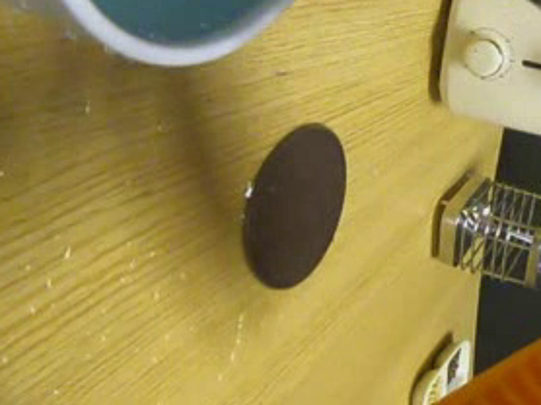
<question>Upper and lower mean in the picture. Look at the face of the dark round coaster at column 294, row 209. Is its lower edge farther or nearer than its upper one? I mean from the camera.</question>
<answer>Farther.</answer>
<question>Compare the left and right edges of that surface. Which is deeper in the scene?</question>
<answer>Right.</answer>
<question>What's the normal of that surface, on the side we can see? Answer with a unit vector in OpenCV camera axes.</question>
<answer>x=0.79, y=0.31, z=-0.53</answer>
